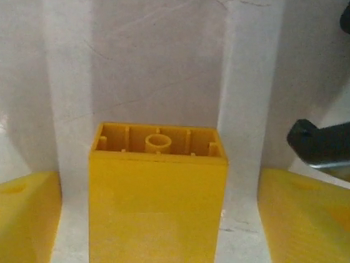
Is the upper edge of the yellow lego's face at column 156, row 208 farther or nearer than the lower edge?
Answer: nearer
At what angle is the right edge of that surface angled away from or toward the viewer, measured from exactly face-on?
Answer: 0 degrees
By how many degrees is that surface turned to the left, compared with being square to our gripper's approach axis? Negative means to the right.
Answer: 0
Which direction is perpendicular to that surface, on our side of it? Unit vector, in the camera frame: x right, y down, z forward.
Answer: [0.05, 0.48, -0.87]
